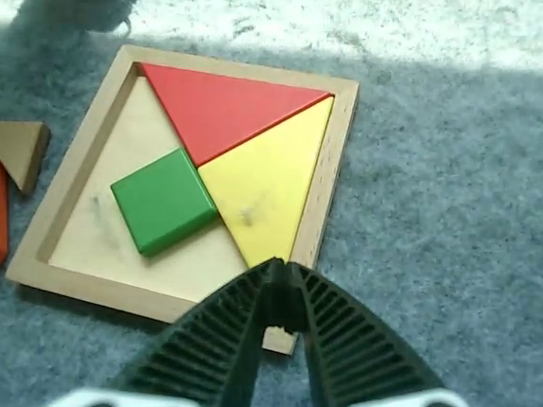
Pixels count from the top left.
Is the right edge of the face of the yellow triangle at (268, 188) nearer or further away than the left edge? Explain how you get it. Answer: Normal (right, down, forward): [-0.16, -0.37, -0.92]
Result: Nearer
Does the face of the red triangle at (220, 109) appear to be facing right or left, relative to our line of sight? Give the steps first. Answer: Normal (right, down, forward): [-0.17, -0.39, -0.90]
Result: Left
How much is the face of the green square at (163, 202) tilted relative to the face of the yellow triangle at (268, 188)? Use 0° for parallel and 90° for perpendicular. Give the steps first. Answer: Normal (right, down, forward): [-0.18, -0.36, -0.92]
Other normal: [-0.16, -0.37, -0.92]
Result: 1°
